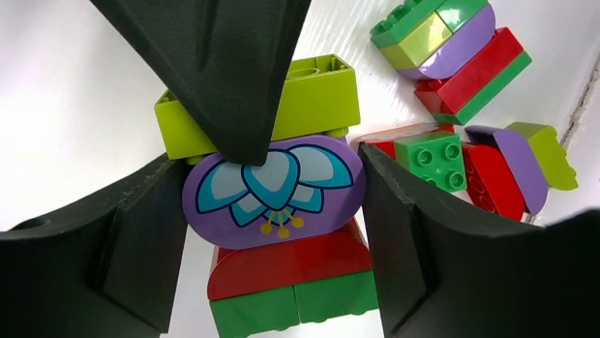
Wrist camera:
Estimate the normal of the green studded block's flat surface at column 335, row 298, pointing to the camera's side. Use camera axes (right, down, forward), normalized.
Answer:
[0.07, 0.45, -0.89]
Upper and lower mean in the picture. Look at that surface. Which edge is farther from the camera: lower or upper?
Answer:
Lower.
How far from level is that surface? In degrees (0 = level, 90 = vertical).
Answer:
16 degrees.
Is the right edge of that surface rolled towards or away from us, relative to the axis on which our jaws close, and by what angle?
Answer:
Away by 3 degrees.
